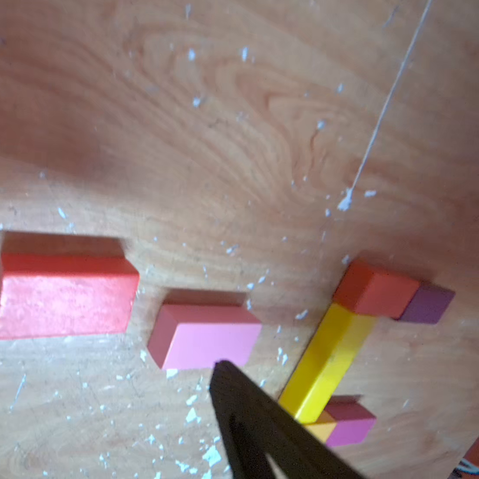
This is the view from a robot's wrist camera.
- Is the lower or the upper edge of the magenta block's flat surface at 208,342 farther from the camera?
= lower
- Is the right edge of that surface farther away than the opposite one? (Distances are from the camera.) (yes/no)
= yes
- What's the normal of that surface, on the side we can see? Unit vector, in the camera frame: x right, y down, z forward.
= [0.70, 0.39, -0.60]
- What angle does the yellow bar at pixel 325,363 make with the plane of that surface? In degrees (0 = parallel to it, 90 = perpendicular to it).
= 0 degrees
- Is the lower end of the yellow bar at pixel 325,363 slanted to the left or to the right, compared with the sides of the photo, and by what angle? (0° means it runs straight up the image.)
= left by 29 degrees
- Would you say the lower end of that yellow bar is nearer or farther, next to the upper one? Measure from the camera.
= farther
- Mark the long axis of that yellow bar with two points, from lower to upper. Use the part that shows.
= 294,418 and 356,307
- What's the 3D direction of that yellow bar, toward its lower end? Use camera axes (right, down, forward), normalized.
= [-0.37, 0.91, 0.16]
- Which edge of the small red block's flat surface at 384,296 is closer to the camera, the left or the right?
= left
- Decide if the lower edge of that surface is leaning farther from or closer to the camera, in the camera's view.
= farther
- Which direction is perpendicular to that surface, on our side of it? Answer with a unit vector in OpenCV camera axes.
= [0.69, 0.37, -0.62]
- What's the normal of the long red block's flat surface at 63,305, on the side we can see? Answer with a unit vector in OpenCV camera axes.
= [0.70, 0.37, -0.61]
